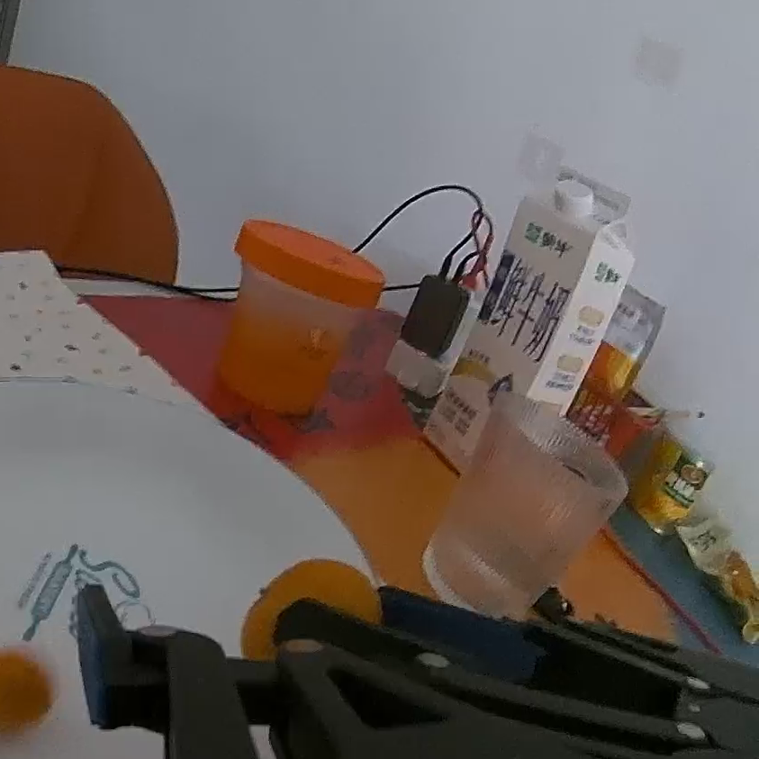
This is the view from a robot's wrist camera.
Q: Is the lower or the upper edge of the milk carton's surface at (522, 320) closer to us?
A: Lower
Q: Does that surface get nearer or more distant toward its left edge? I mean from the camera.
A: More distant
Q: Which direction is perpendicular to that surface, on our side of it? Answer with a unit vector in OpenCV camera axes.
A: x=-0.70, y=-0.08, z=-0.71
